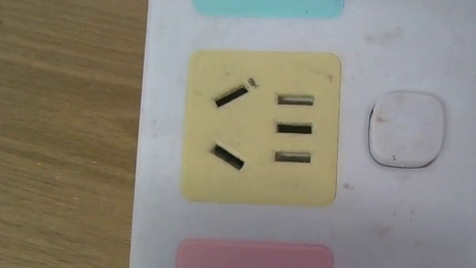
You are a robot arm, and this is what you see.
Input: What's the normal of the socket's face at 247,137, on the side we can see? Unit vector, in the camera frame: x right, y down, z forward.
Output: (-0.17, -0.30, -0.94)
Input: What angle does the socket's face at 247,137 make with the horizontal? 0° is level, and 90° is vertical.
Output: 2°
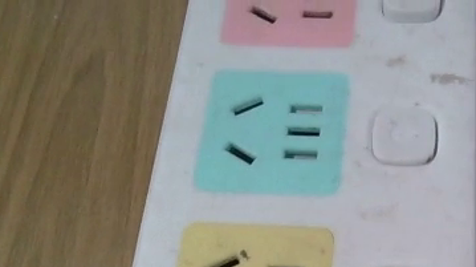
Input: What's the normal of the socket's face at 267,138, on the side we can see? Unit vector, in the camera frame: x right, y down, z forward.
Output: (-0.23, -0.59, -0.77)
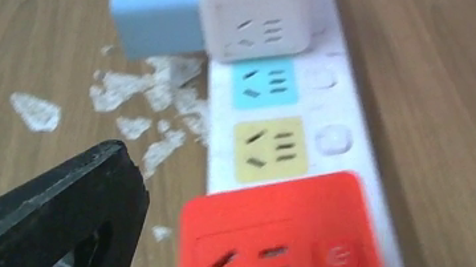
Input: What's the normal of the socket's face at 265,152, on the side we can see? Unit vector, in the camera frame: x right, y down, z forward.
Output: (-0.06, -0.58, -0.81)
